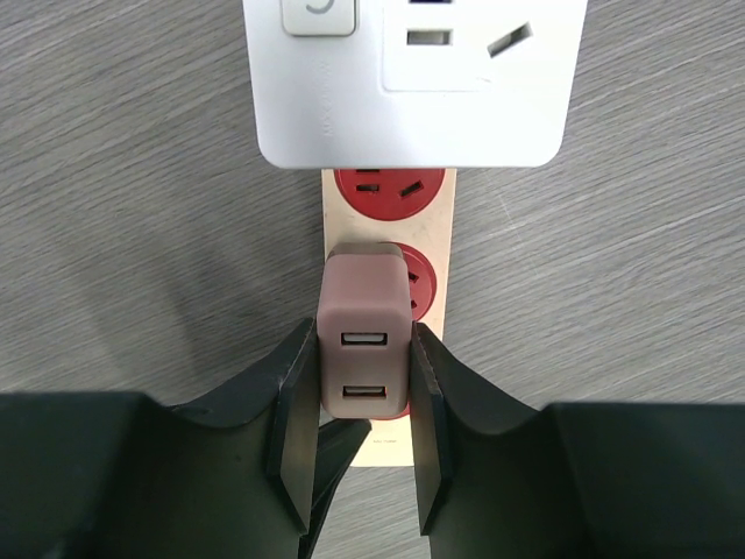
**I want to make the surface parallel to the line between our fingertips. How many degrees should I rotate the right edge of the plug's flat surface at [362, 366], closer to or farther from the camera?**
turn it farther from the camera by 2 degrees

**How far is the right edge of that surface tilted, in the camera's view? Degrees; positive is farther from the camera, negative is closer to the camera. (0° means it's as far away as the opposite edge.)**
-4

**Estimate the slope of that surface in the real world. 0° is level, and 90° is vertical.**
9 degrees

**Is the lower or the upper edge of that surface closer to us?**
upper

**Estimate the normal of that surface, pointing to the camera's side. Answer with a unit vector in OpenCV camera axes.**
x=-0.04, y=0.35, z=-0.94

